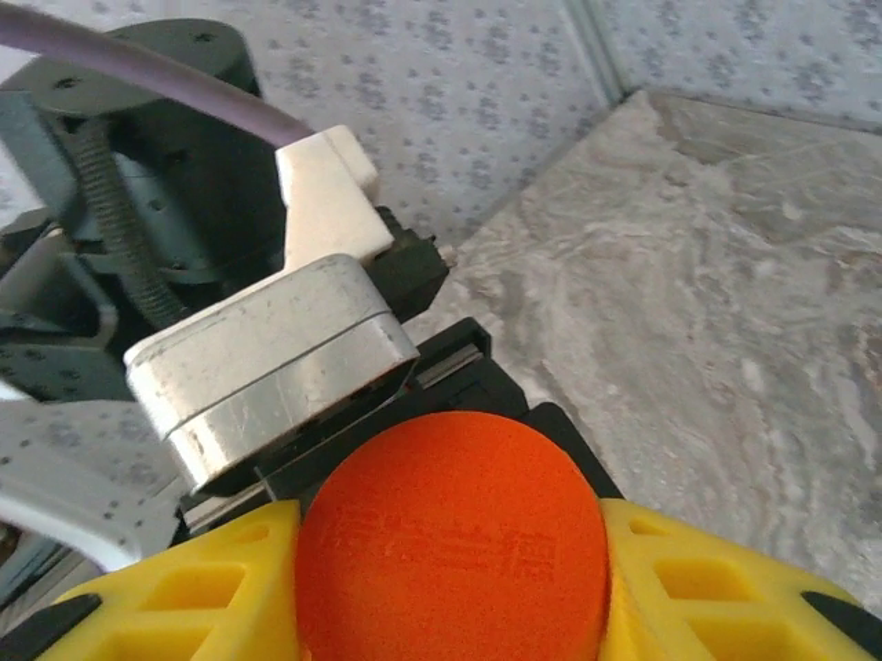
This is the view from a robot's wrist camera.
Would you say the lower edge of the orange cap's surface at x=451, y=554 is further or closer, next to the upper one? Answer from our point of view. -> Closer.
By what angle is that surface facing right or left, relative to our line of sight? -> Left by 3°.
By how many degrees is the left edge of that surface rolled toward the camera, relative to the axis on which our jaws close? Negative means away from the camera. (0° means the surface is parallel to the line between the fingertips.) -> -2
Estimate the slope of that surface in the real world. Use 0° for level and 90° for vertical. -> 30°.
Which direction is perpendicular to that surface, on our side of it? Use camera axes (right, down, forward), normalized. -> (-0.06, -0.62, -0.78)
